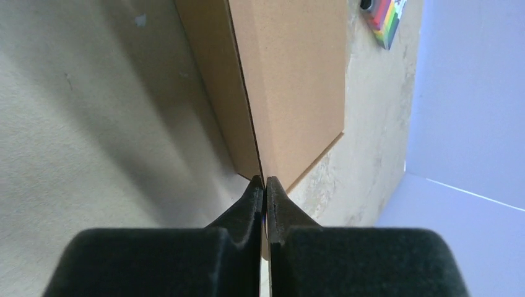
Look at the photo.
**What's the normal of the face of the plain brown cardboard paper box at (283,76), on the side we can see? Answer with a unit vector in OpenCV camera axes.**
[0.76, 0.25, -0.60]

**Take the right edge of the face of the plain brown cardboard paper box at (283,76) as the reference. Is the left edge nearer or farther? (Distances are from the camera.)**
Nearer

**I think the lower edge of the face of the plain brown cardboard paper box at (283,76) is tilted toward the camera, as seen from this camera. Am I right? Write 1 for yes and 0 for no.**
0

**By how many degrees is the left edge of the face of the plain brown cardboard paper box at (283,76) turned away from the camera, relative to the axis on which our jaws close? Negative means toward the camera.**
-50

